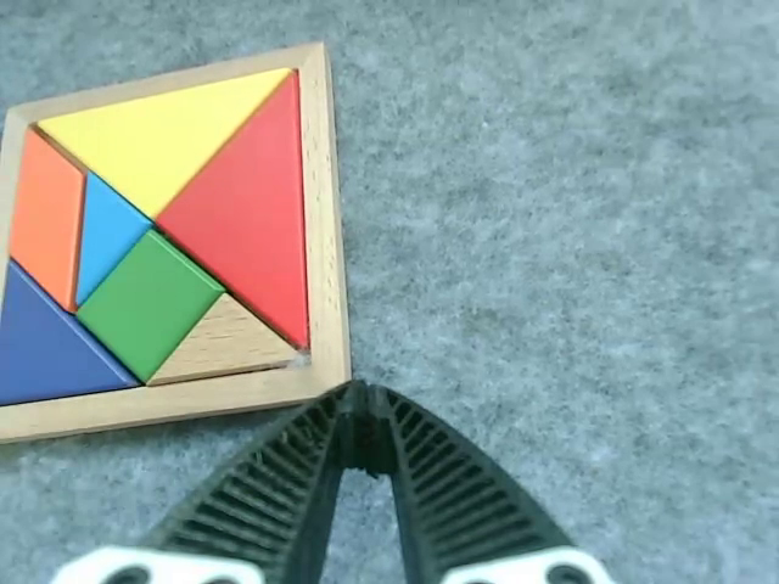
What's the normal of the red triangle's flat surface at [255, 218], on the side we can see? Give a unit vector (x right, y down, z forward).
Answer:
(-0.17, -0.31, -0.94)
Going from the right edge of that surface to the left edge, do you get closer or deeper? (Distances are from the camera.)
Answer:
deeper
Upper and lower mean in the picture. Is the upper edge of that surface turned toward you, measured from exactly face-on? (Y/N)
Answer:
N
